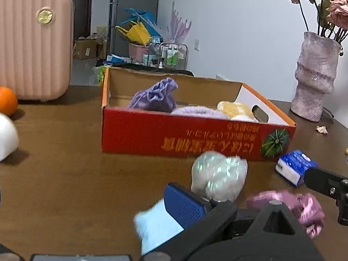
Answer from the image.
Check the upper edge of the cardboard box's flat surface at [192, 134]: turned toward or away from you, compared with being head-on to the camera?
toward me
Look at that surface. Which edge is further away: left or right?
the right edge
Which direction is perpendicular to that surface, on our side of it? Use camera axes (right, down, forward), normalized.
x=0.20, y=0.51, z=-0.83
